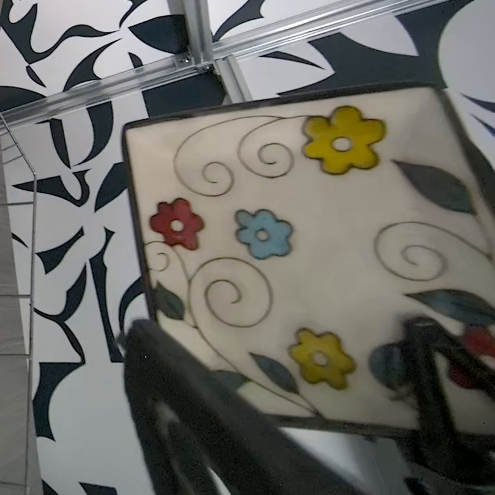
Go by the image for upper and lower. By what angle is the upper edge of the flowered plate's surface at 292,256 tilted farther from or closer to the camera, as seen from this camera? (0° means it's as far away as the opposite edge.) Farther from the camera by 1°.
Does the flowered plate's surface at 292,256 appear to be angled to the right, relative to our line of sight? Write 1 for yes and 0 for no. 1
